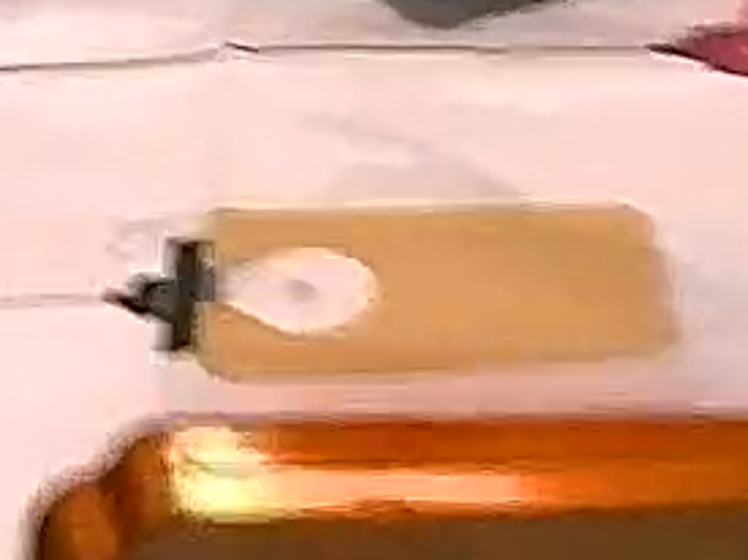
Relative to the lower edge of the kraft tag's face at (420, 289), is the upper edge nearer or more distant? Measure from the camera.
more distant
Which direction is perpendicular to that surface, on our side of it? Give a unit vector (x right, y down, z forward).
(-0.03, -0.76, -0.65)
